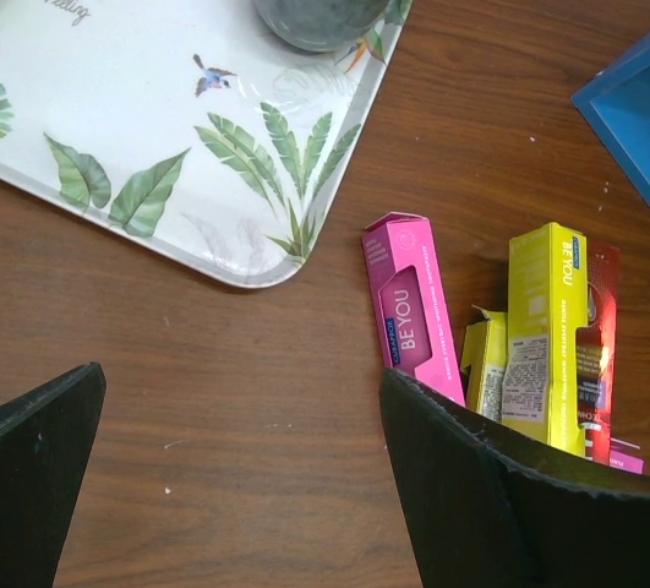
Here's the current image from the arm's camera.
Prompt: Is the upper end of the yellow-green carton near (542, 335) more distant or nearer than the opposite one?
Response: More distant.

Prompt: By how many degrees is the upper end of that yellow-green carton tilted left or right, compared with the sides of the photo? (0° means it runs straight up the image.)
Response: 3 degrees right.

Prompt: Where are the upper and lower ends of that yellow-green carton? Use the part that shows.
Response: (547, 223) and (536, 448)

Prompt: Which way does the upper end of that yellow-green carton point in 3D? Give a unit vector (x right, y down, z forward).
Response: [0.17, -0.93, 0.32]

